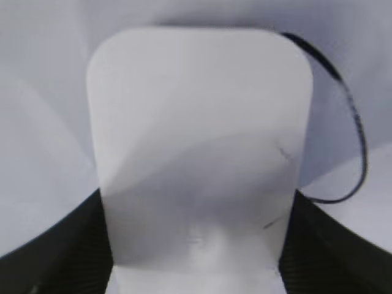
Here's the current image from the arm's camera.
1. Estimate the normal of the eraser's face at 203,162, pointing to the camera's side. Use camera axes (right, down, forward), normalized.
x=-0.04, y=0.39, z=-0.92
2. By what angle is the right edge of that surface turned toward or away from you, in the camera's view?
1° toward
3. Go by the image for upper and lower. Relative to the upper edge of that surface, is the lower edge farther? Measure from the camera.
yes
